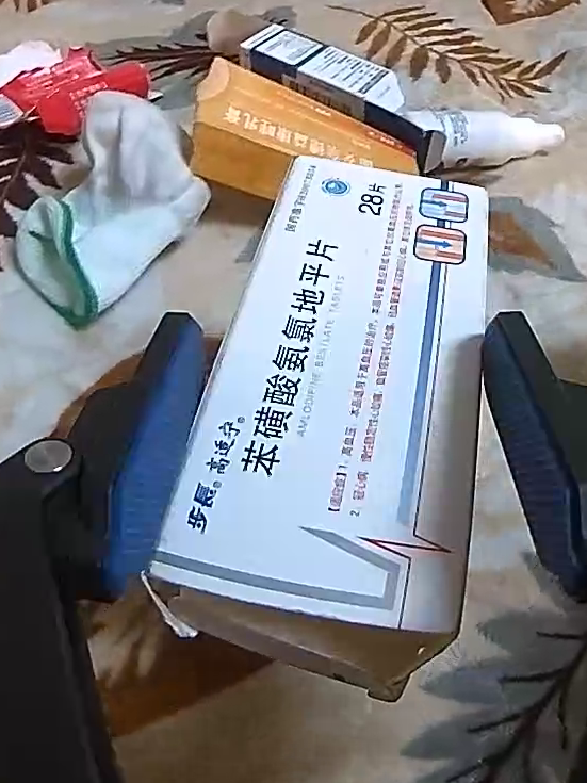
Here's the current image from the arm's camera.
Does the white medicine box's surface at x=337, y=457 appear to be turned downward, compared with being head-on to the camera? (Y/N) N
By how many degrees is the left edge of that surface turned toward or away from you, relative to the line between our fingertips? 2 degrees toward
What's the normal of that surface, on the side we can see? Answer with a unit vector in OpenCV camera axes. (-0.01, -0.57, -0.82)
